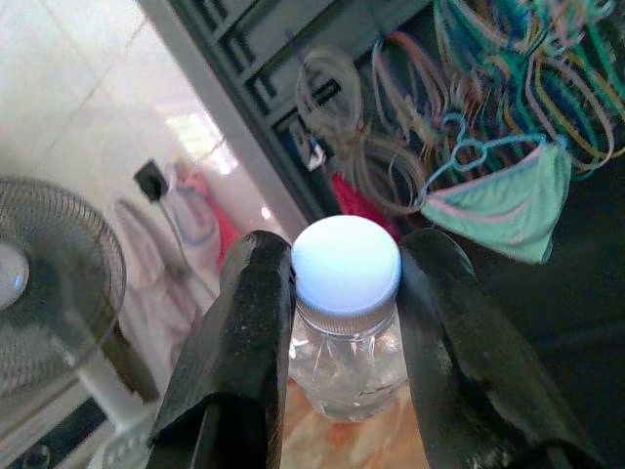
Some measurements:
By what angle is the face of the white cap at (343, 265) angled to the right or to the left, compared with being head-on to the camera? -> 5 deg to the left
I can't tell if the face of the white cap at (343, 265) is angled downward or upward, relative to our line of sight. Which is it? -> Upward
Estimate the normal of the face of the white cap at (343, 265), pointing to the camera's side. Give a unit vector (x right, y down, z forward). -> x=-0.14, y=-0.61, z=-0.78
